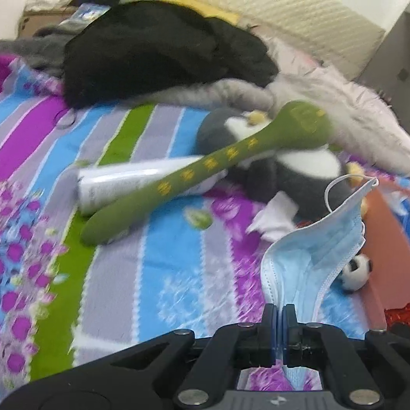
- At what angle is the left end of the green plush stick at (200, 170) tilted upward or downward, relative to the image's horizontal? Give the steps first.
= Ends: left (80, 240); right (327, 115)
Result: 27 degrees down
